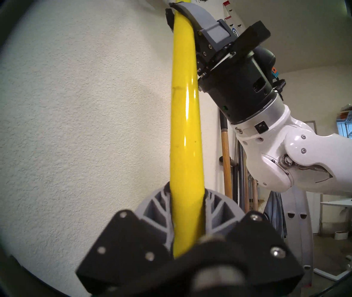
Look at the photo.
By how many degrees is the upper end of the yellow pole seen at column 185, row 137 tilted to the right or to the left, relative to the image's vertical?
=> Left by 2 degrees.
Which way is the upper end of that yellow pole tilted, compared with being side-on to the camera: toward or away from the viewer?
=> Away.
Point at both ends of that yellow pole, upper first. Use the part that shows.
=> column 182, row 11 and column 190, row 256
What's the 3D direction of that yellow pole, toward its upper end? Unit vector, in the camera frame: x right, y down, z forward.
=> x=-0.02, y=-0.98, z=0.20
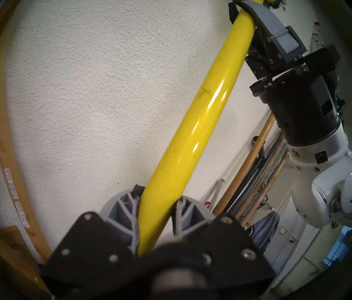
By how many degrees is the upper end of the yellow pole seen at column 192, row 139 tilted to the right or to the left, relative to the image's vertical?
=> Right by 26 degrees.
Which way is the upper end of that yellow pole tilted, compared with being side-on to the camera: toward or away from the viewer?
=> Away.
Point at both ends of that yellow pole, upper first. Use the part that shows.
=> column 248, row 12 and column 134, row 252
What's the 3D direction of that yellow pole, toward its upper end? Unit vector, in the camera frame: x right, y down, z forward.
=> x=0.45, y=-0.89, z=0.12
